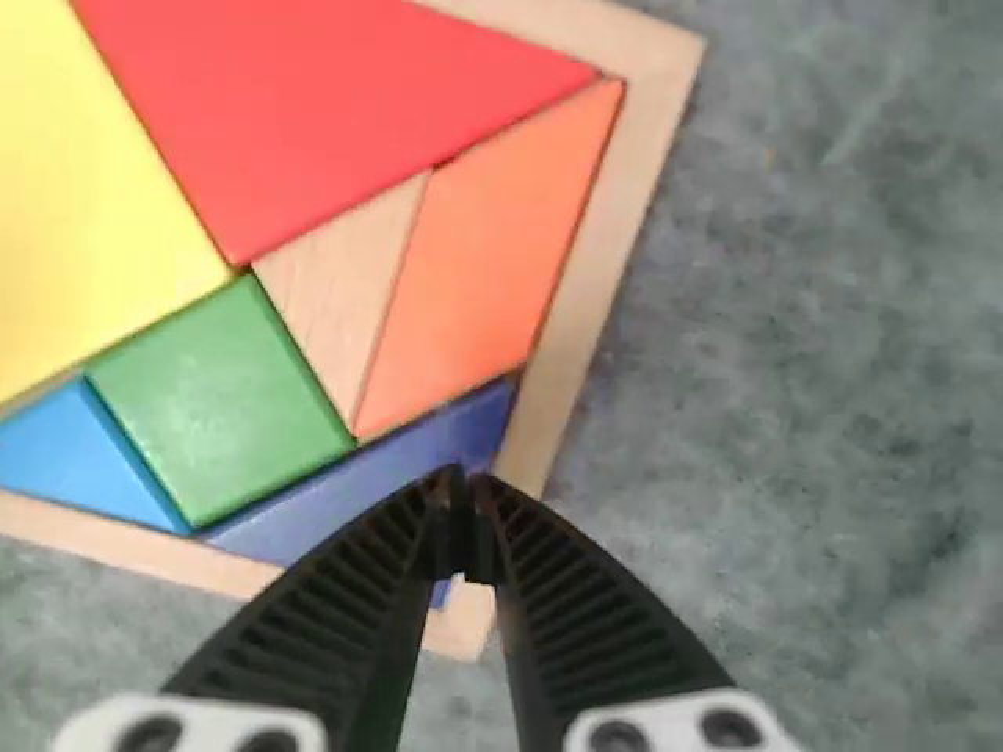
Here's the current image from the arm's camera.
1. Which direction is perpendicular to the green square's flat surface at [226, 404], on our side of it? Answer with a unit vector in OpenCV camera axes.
x=-0.05, y=0.24, z=-0.97
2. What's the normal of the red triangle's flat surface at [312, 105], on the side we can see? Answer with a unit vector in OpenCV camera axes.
x=0.00, y=0.24, z=-0.97
